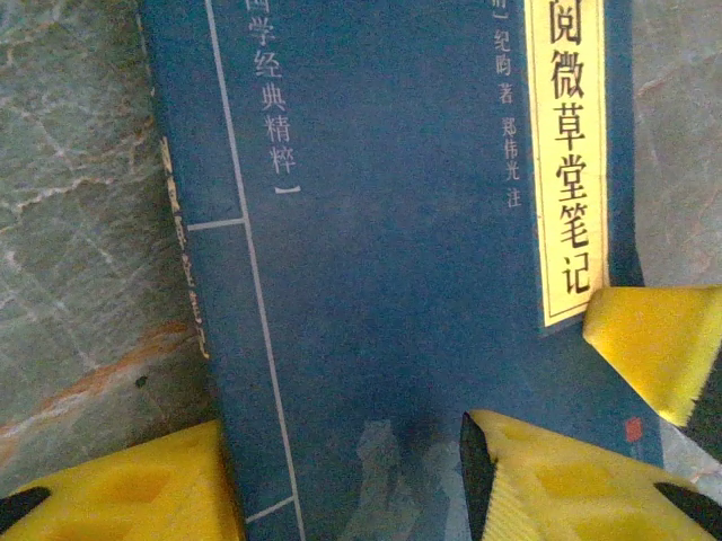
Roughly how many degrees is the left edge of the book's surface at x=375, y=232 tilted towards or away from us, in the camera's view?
34° towards.
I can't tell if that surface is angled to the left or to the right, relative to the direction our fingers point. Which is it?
Right.
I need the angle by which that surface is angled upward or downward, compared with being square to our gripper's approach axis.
21° up.
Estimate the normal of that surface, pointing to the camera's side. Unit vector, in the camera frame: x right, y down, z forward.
[0.53, 0.06, -0.85]
